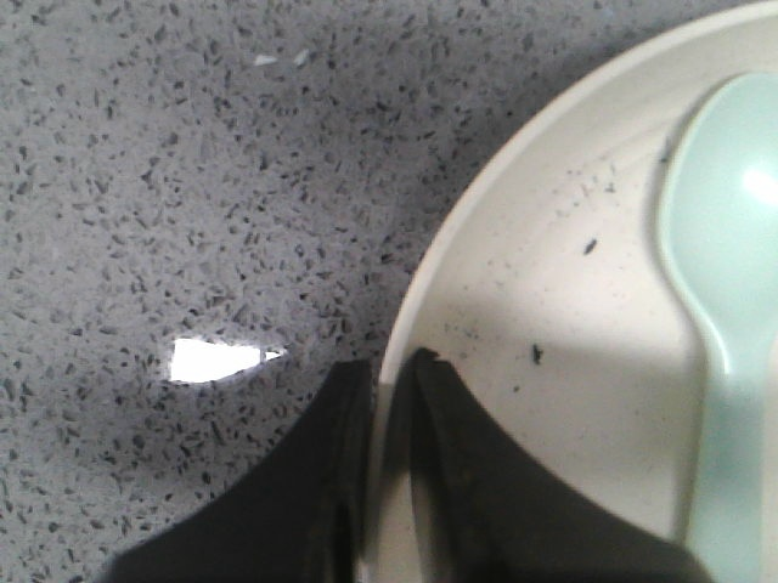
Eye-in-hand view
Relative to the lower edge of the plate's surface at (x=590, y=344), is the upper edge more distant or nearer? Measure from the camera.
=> nearer
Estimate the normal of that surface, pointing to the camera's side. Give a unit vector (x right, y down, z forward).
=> x=0.03, y=0.10, z=-0.99
